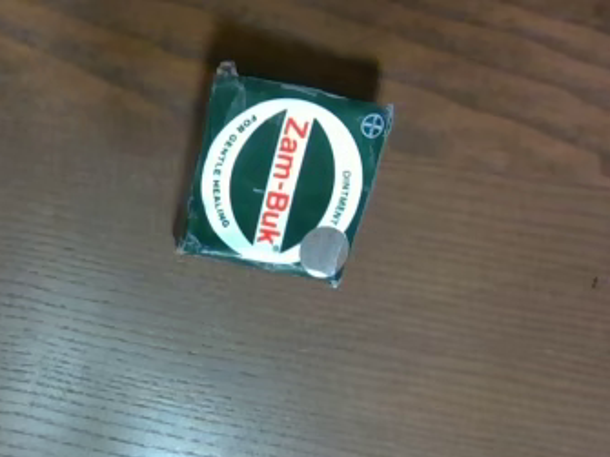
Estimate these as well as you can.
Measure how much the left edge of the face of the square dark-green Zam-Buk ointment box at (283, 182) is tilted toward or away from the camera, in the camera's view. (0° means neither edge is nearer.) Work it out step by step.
Normal (right, down, forward): [0.22, 0.12, -0.97]
Result: toward by 11 degrees

